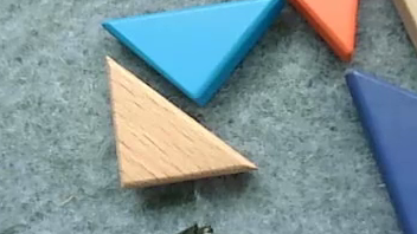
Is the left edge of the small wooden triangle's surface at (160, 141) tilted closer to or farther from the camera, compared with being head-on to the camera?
Farther
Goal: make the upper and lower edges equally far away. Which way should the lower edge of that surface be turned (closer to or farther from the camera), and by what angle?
Turn it 8° farther from the camera
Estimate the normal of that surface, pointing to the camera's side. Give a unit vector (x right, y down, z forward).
[-0.18, -0.17, -0.97]
